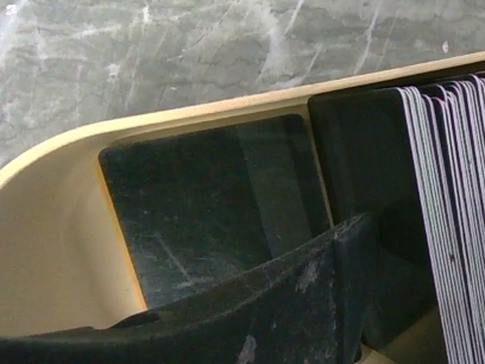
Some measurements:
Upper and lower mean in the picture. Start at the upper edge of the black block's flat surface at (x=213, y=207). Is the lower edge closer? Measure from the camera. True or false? false
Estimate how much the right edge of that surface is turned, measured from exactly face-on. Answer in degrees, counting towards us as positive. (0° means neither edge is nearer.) 6
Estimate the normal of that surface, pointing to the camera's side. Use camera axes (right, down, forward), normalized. [-0.06, 0.13, -0.99]
